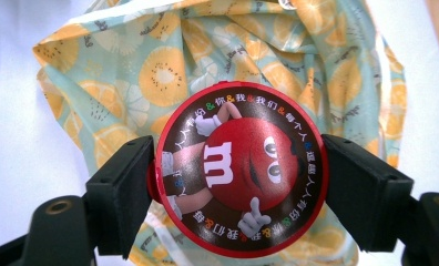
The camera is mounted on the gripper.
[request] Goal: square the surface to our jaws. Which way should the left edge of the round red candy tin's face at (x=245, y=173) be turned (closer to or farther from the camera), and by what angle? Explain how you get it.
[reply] Normal (right, down, forward): x=0.04, y=-0.12, z=-0.99
Line between the fingertips: x=1.00, y=0.01, z=0.02
Result: turn it farther from the camera by 1 degree
